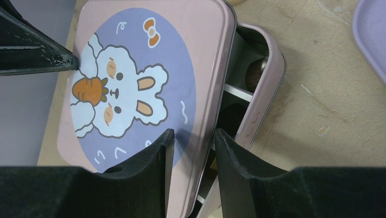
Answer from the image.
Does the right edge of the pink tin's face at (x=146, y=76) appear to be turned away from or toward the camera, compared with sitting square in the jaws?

Toward the camera

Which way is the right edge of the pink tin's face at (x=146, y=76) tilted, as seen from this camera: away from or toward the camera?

Toward the camera

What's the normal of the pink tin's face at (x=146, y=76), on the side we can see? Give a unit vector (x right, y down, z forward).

x=-0.53, y=0.01, z=-0.85

